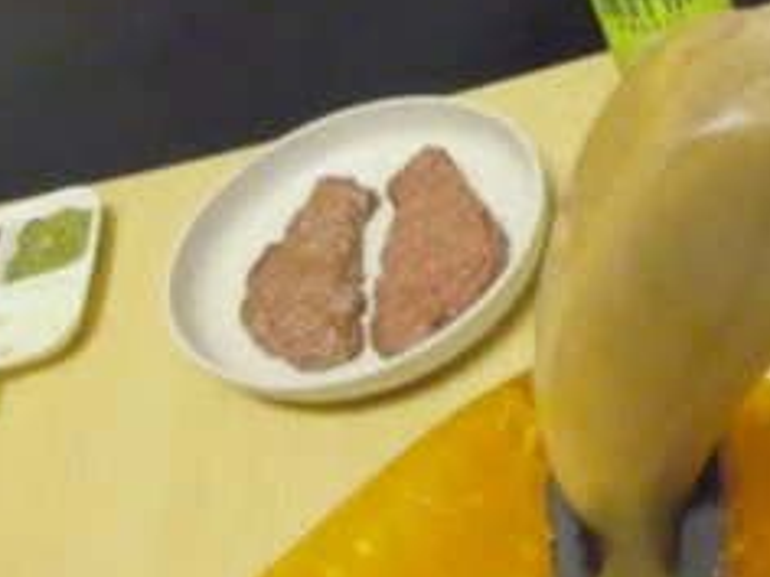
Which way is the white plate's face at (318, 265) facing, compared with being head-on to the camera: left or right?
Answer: left
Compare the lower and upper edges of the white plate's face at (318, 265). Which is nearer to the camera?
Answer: lower
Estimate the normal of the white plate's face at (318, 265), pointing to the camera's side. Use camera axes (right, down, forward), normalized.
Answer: [-0.47, -0.57, -0.67]
